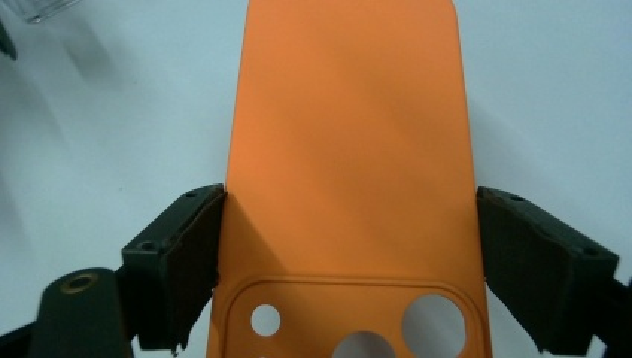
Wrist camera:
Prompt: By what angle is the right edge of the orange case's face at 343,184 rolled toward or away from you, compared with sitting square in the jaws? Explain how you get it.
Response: Normal (right, down, forward): [-0.01, -0.30, -0.95]
Line between the fingertips: [1.00, 0.01, 0.01]
Result: 1 degree toward.

